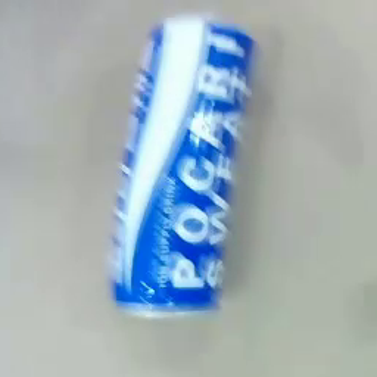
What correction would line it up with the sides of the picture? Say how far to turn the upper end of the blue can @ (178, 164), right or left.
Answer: turn it left by 8°
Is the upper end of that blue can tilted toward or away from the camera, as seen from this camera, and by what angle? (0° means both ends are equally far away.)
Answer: away from the camera by 7°
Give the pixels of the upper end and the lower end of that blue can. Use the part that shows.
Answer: (205, 17) and (165, 314)
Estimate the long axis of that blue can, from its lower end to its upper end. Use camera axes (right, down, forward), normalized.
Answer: [0.09, -0.99, 0.07]
